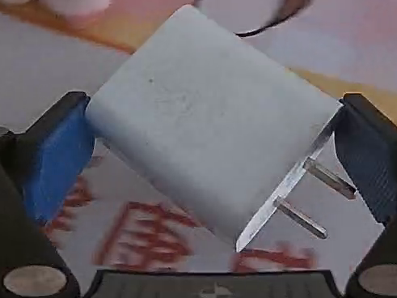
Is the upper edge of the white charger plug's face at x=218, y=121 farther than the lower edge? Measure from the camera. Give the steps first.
Normal (right, down, forward): x=-0.07, y=-0.30, z=-0.95
Result: Yes.
